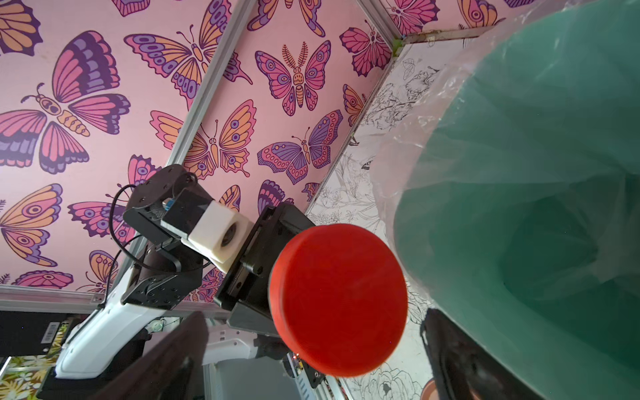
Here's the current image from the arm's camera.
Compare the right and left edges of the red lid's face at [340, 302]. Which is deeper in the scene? the right edge
